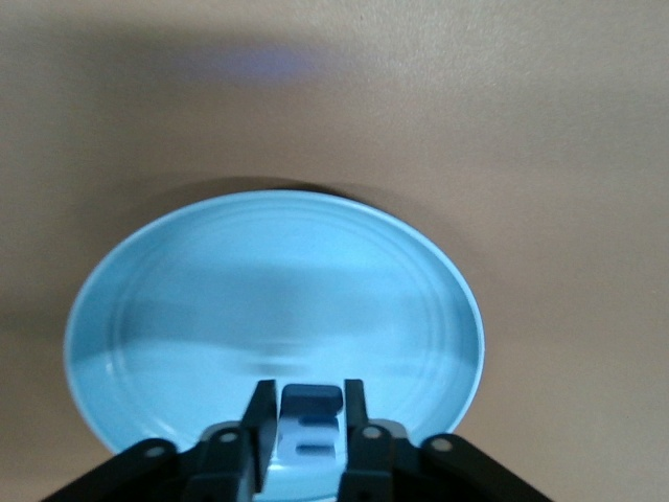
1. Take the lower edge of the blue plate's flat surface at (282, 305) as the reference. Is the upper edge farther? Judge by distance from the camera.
no
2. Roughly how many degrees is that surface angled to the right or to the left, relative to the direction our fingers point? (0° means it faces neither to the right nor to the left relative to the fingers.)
4 degrees right
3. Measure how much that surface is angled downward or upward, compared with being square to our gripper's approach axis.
21 degrees down
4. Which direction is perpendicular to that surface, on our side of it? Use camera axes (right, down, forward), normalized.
(0.07, 0.45, -0.89)
